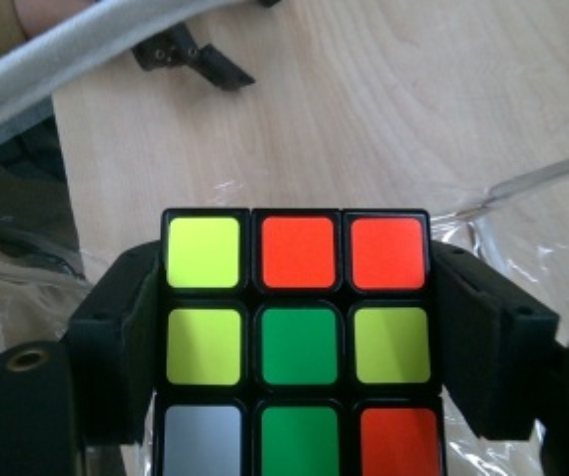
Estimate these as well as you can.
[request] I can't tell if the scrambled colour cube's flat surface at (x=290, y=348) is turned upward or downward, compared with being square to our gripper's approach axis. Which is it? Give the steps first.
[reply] Normal (right, down, forward): (0.08, -0.21, -0.97)
Fingers: (-0.07, -0.31, 0.95)
Result: up
